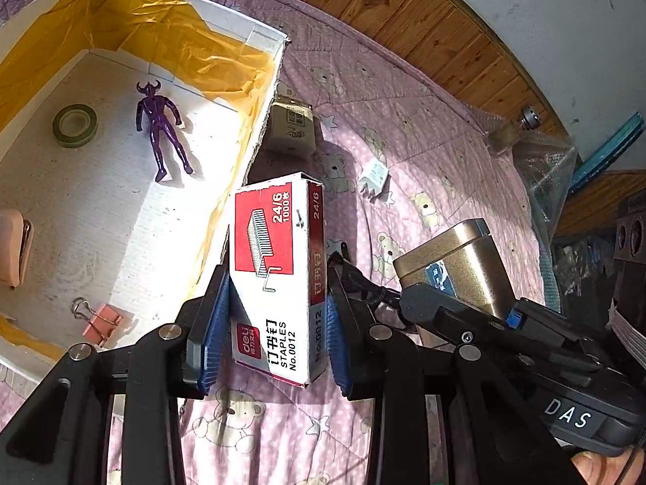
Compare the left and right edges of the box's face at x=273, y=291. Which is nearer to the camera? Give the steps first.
Normal (right, down, forward): [-0.49, 0.06, -0.87]
Result: Right
